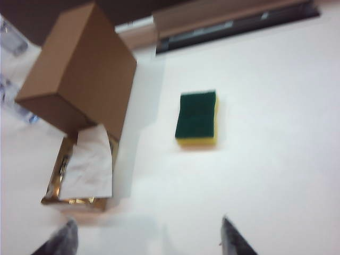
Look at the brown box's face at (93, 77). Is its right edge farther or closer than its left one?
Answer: farther
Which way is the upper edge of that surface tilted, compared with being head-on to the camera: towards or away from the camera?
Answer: away
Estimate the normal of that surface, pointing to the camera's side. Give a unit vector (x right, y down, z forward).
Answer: (0.92, -0.12, -0.38)
